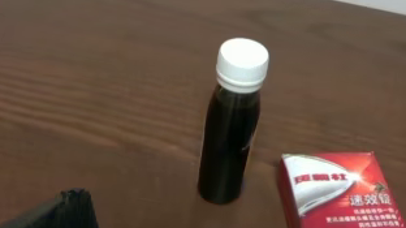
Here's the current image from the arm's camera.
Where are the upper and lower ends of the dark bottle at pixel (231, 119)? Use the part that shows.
(248, 40) and (214, 203)
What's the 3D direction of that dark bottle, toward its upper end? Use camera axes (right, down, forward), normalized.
[0.12, -0.80, -0.58]
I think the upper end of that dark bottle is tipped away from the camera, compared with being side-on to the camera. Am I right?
no
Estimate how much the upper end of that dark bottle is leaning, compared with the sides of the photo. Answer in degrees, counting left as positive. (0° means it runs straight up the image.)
-12
